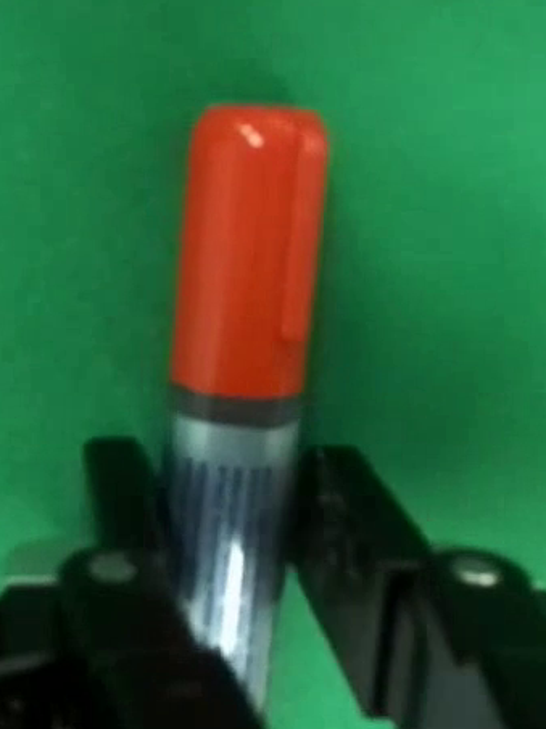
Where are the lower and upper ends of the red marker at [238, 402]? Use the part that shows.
[219, 699] and [257, 106]

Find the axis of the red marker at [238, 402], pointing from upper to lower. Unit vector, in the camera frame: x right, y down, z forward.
[-0.07, 0.96, 0.25]

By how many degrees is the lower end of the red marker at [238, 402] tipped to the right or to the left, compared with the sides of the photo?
To the left by 4 deg.

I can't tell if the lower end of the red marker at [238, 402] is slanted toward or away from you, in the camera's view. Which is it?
Away from me.

